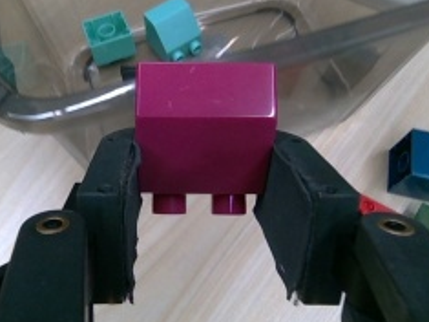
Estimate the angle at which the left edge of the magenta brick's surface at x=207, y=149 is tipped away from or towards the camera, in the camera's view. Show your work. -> Normal (right, down, forward): x=0.08, y=0.40, z=-0.91
Result: 4° towards.
